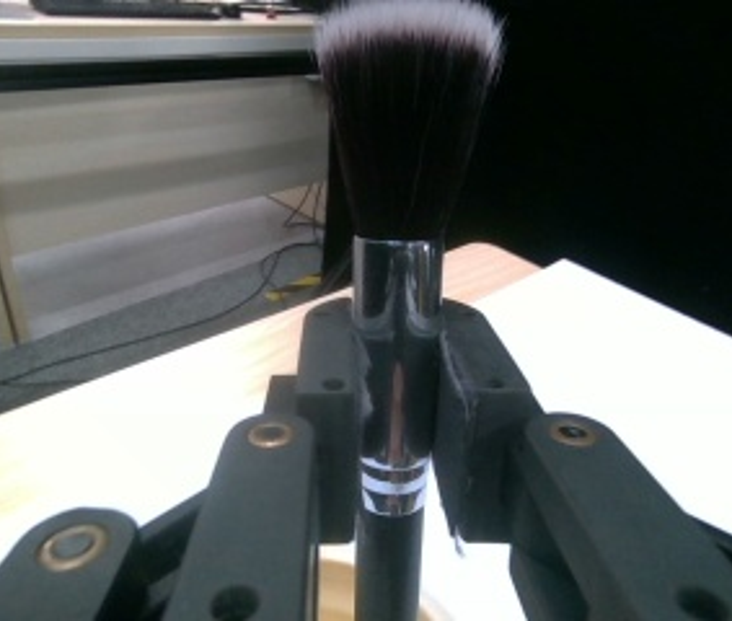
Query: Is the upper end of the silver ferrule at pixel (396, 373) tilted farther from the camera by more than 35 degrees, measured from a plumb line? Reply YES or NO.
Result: NO
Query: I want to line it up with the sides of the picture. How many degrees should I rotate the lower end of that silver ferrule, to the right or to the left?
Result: turn it 1 degree left
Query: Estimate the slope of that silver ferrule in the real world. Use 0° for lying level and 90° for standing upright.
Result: 69 degrees
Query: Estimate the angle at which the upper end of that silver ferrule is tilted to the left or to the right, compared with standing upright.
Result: 8 degrees left
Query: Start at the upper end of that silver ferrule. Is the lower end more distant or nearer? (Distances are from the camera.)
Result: more distant
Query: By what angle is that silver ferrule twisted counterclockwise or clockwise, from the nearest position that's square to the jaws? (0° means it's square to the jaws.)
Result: 2 degrees CCW
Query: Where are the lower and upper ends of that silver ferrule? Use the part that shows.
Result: (397, 514) and (395, 238)
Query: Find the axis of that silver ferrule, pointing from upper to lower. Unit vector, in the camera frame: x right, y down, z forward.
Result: (0.02, 0.98, 0.18)
